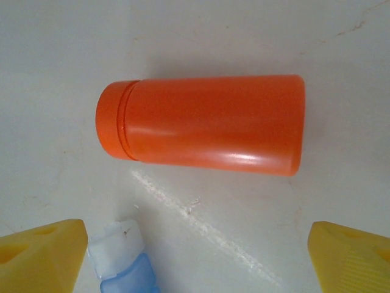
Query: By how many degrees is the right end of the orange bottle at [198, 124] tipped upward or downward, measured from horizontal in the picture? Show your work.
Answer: Ends: right [303, 131]; left [95, 117]
Result: down by 4 degrees
